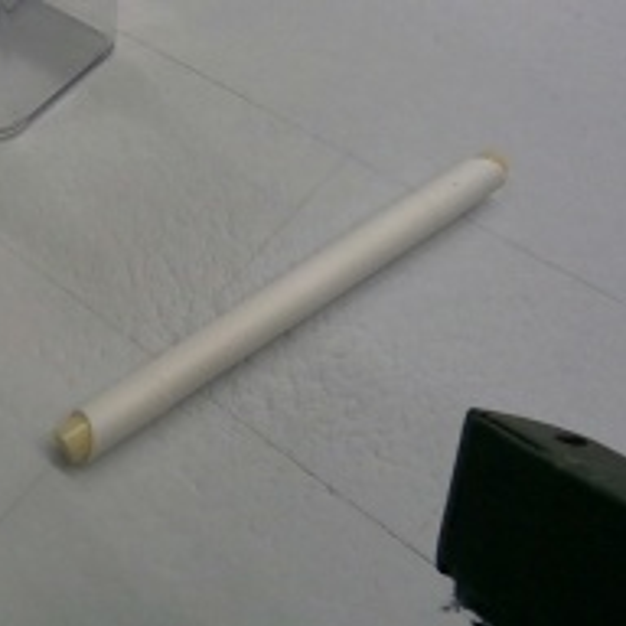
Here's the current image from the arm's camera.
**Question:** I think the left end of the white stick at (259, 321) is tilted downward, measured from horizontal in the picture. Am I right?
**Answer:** Yes.

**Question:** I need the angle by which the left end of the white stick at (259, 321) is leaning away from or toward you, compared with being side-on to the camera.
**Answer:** 34 degrees toward.

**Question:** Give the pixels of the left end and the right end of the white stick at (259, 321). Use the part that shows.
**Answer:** (61, 451) and (503, 160)

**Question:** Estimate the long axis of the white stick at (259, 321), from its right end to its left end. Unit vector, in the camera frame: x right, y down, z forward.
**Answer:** (-0.68, 0.48, -0.55)

